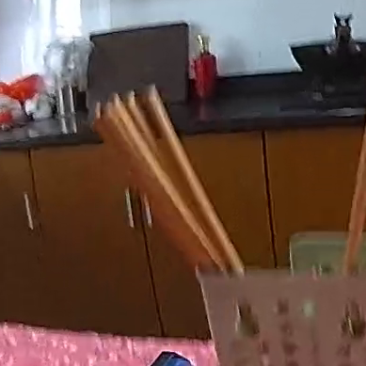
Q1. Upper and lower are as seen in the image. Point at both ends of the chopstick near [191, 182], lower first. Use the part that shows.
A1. [238, 274] and [149, 87]

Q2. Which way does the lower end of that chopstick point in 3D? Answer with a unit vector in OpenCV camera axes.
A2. (0.43, 0.86, 0.26)

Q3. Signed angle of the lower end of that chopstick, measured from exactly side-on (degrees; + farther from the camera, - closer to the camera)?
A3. 16

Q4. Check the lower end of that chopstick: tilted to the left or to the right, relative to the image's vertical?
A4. Right.

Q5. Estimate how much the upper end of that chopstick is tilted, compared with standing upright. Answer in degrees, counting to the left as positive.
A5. 20

